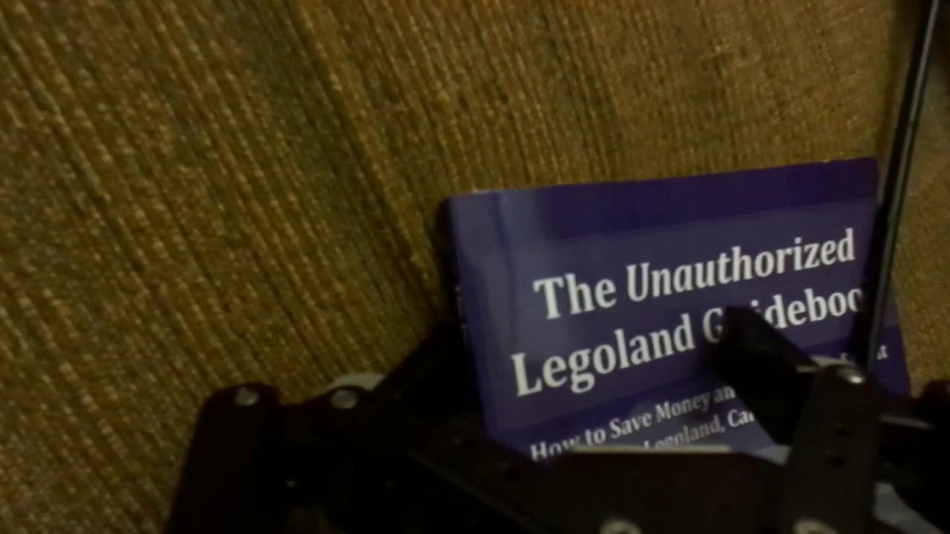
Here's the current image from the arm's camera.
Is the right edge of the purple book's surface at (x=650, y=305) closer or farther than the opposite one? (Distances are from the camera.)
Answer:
farther
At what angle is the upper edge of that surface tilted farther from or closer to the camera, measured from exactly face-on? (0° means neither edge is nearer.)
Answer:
1 deg farther from the camera
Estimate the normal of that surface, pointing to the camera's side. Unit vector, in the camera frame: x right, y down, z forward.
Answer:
[0.34, -0.07, -0.94]
